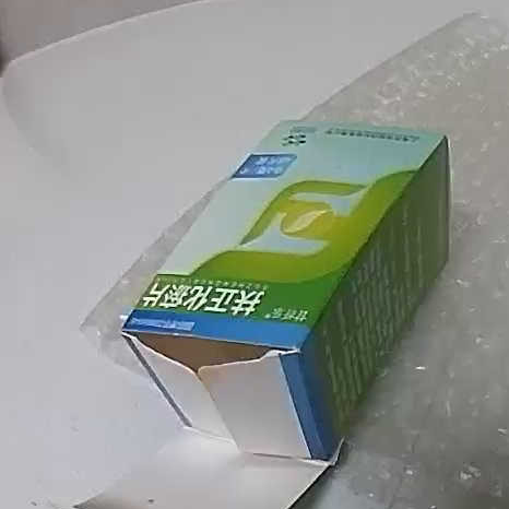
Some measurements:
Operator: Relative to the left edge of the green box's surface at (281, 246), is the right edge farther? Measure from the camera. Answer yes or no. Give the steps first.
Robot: Normal (right, down, forward): (-0.32, -0.70, -0.63)
Result: no
